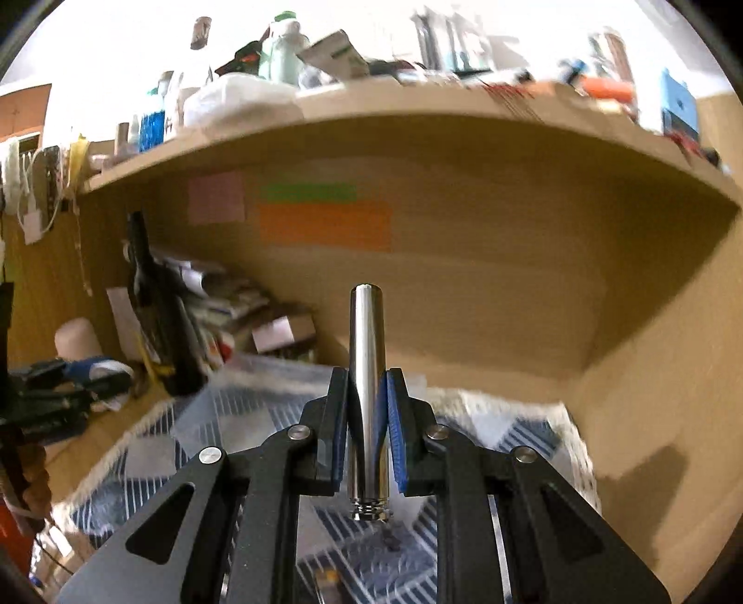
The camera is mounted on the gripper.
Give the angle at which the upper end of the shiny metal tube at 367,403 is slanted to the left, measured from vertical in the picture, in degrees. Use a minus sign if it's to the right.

1

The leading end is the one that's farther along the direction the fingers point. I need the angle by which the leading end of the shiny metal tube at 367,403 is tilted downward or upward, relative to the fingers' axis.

Upward by 46 deg

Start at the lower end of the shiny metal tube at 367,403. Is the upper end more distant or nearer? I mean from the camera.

More distant

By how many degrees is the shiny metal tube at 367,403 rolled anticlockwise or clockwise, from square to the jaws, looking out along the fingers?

Anticlockwise by 1 deg

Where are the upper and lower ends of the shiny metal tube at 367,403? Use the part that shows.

365,284 and 369,520

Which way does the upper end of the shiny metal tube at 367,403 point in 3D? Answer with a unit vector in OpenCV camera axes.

x=-0.02, y=-0.86, z=0.51

